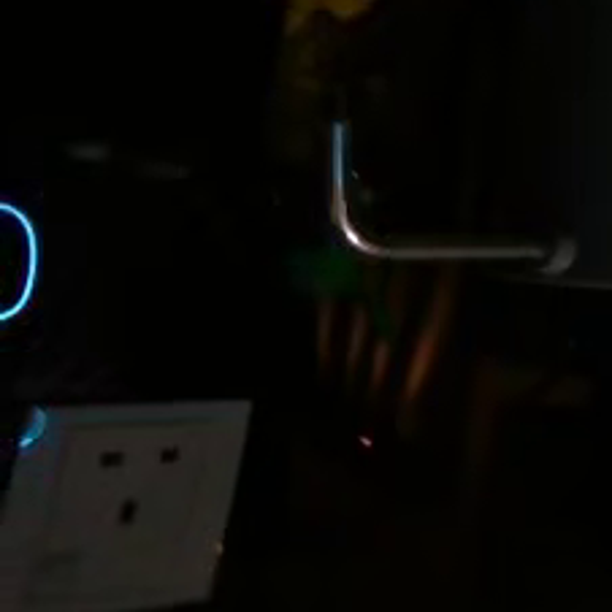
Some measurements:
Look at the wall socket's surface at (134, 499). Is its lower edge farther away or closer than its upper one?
farther away
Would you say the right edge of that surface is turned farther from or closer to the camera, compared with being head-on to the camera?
farther from the camera
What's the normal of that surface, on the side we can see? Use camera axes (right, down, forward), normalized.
x=0.28, y=0.13, z=-0.95
